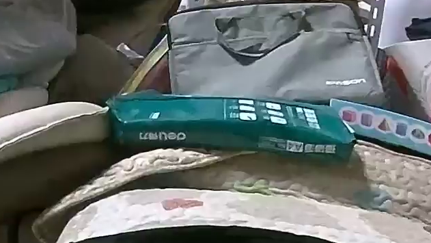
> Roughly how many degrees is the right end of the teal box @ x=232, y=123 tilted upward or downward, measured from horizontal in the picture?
3 degrees down.
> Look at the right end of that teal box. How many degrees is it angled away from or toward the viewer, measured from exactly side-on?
4 degrees away.
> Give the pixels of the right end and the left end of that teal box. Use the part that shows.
x=354, y=138 and x=110, y=125
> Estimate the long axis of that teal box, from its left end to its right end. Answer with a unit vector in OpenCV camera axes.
(1.00, 0.02, 0.02)
